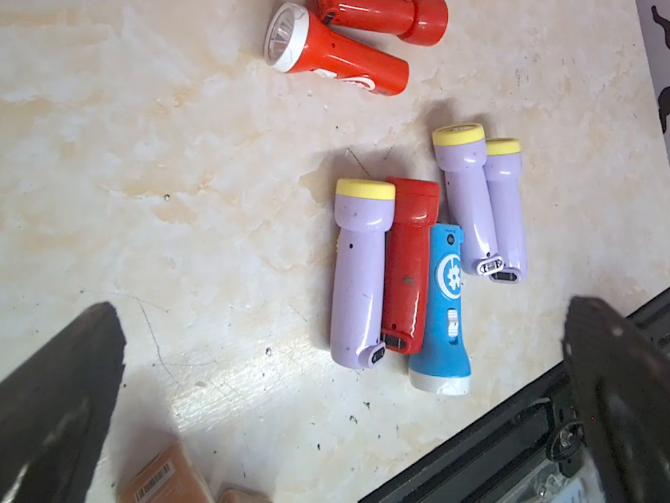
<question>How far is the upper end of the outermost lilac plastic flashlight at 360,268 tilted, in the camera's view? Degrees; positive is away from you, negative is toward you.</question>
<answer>-14</answer>
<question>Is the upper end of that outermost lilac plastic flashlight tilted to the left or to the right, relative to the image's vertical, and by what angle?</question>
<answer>To the right by 5°.</answer>
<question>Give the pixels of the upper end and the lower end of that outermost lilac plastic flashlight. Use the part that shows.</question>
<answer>368,180 and 351,369</answer>
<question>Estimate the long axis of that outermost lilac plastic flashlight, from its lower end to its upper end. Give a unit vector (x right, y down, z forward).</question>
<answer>x=0.10, y=-0.97, z=-0.21</answer>
